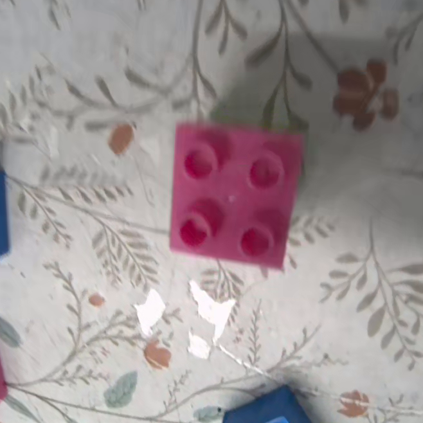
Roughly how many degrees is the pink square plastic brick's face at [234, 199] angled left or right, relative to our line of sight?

Left by 8°.

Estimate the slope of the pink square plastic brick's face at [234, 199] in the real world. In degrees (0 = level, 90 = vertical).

4°.

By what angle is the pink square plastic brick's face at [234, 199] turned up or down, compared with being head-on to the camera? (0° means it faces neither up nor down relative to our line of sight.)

Down by 8°.

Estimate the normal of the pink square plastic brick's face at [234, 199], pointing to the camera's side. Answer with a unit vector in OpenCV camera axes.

(-0.18, 0.16, -0.97)

